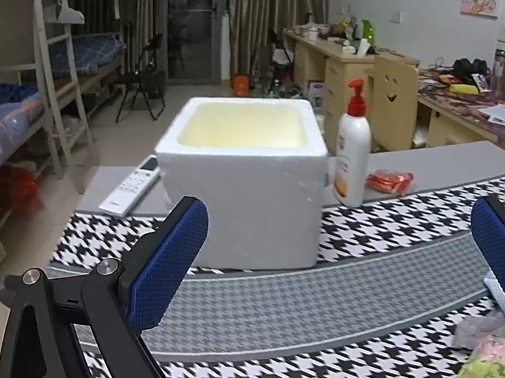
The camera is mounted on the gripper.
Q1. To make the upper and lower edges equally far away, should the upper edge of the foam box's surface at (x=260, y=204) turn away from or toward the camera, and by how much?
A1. Turn it away from the camera by 36 deg.

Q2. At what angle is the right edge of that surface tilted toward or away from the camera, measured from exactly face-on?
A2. Toward by 1 deg.

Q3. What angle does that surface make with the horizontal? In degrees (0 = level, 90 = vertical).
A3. 89 deg.

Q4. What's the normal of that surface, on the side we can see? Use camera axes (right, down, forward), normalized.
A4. [-0.04, 0.55, -0.83]

